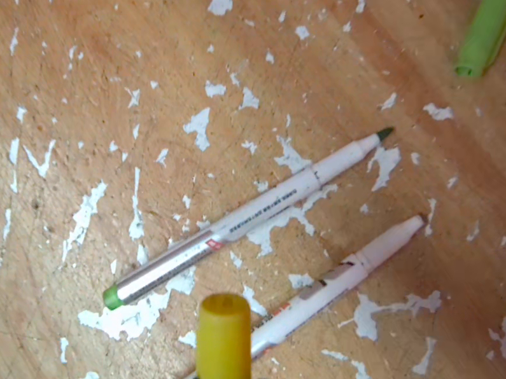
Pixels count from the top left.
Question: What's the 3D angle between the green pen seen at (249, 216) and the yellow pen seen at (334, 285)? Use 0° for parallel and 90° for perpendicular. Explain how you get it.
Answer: Ends: right (392, 130); left (104, 303)
Axis, left to right (right, down, forward): (0.87, -0.49, -0.04)
Other ends: right (422, 217); left (248, 351)
Other axis, left to right: (0.81, -0.58, 0.01)
Result: 7 degrees

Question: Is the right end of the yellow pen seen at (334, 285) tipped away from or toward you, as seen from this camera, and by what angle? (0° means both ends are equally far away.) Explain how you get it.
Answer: Ends: right (422, 217); left (248, 351)
Axis, left to right (right, down, forward): (0.81, -0.58, 0.01)
Result: Away from me by 2 degrees

